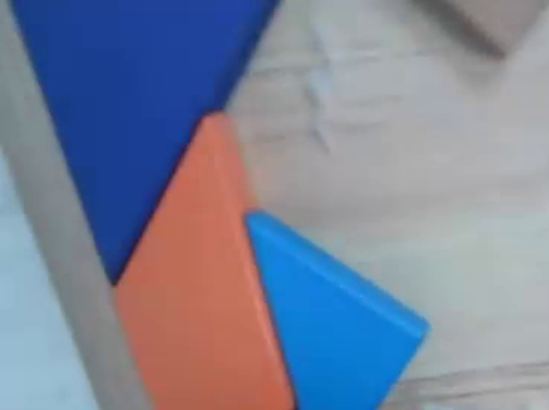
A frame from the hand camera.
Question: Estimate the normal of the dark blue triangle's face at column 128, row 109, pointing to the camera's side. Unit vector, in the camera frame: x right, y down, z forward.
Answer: x=-0.28, y=0.11, z=-0.95

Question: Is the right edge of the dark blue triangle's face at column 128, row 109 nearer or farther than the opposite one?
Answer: Nearer

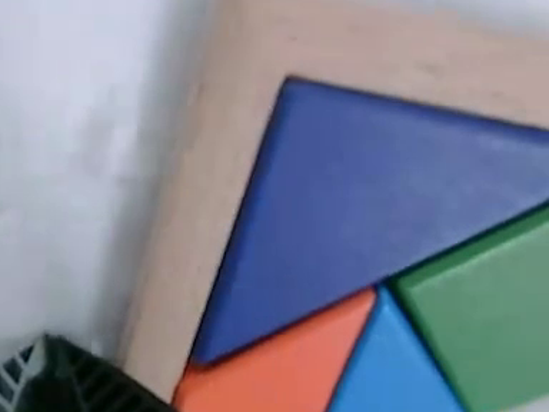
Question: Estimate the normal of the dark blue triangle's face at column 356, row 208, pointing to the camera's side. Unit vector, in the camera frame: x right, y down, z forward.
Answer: x=0.21, y=0.46, z=-0.86

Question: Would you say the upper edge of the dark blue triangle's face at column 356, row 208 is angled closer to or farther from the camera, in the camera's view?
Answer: Closer

